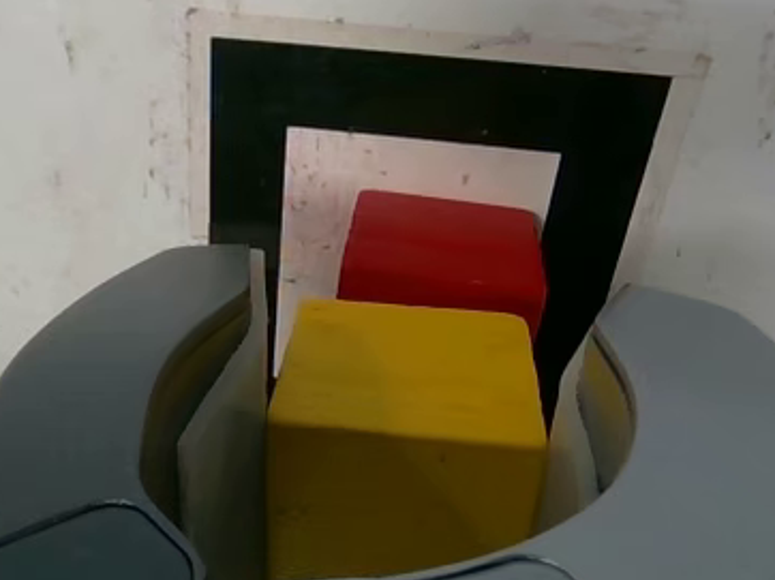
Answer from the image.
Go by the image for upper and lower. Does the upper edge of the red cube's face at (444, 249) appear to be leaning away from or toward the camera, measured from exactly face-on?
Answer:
away from the camera
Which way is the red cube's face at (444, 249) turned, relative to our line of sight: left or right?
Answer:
right
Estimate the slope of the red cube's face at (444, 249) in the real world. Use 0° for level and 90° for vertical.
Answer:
88°
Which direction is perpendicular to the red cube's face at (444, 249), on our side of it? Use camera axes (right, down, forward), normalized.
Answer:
x=0.12, y=-0.86, z=-0.49
